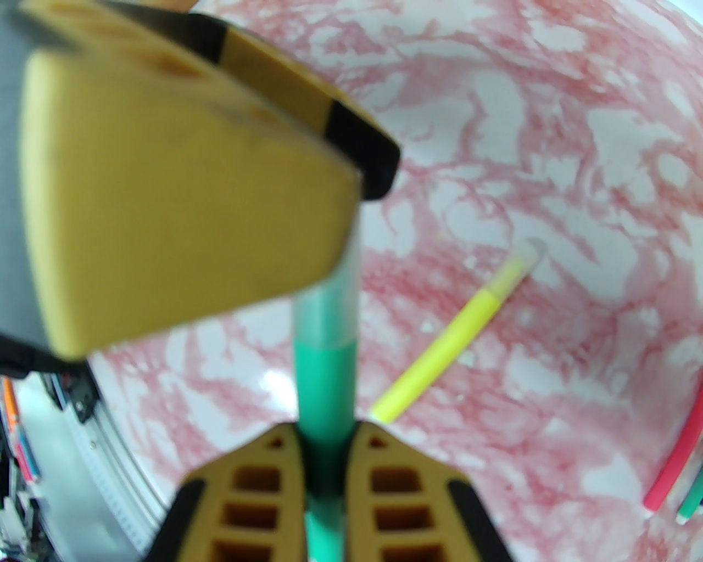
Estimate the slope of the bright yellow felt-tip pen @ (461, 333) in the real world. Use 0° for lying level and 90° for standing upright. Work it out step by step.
Ends: lower (374, 420); upper (539, 238)
Axis, upper to lower (right, down, forward): (-0.68, 0.73, 0.06)
Up: (-0.38, -0.17, -0.91)
Result: 4°
